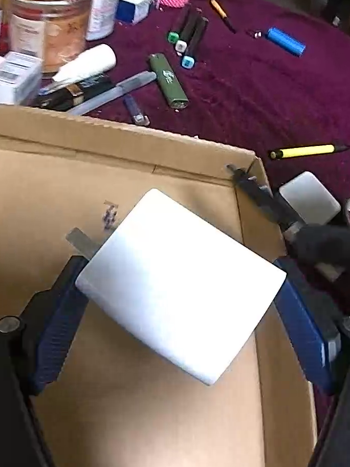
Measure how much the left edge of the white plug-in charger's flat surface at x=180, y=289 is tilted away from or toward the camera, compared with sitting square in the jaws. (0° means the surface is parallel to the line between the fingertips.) toward the camera by 3°
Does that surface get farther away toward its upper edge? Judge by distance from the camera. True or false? true
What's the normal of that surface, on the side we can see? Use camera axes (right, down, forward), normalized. x=0.04, y=-0.33, z=-0.94
